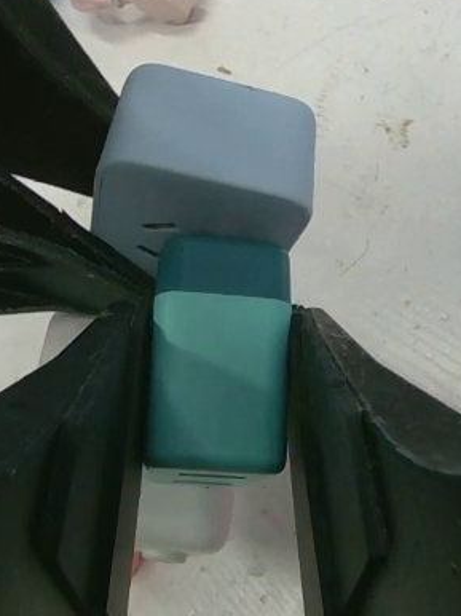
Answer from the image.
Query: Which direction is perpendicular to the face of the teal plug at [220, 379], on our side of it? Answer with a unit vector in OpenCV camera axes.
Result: (0.14, -0.27, -0.95)
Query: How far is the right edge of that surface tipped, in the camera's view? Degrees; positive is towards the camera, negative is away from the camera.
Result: -7
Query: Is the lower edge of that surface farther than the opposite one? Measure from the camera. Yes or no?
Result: No
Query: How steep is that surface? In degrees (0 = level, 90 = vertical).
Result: 40 degrees
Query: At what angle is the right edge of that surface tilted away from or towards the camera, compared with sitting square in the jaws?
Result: 8 degrees away from the camera
